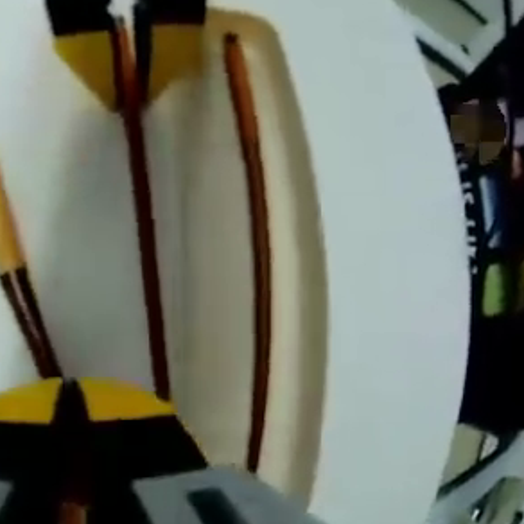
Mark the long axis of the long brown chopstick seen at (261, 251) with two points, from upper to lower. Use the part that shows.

(227, 34) and (251, 469)

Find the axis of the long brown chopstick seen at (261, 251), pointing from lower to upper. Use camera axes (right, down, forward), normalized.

(-0.06, -0.99, 0.12)

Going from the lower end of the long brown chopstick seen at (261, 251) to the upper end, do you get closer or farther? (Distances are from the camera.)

Farther.

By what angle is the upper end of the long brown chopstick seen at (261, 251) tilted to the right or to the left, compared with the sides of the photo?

3 degrees left.

